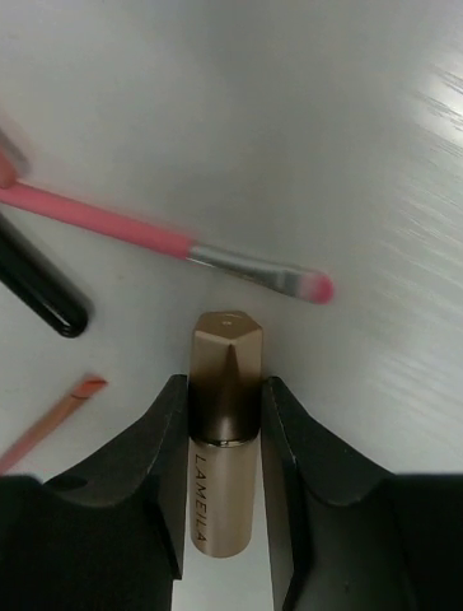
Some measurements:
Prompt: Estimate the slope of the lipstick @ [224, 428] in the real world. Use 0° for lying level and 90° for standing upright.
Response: 8°

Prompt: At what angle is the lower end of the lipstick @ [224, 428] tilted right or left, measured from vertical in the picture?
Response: Left by 2°

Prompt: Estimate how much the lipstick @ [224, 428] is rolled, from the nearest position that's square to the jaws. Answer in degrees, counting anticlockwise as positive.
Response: -3

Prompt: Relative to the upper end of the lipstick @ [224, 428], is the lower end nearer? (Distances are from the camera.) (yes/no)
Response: No

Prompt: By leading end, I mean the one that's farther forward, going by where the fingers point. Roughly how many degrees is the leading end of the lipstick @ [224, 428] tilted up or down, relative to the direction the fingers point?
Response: Up by 61°

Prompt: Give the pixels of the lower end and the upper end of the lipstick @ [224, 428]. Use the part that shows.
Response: [219, 557] and [228, 311]

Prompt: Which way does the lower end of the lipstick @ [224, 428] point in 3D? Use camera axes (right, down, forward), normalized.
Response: [-0.03, 0.94, 0.33]

